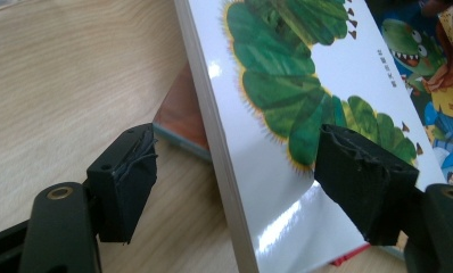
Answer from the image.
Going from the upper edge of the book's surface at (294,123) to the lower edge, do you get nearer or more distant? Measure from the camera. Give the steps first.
Normal (right, down, forward): (0.40, -0.27, -0.88)
Result: nearer

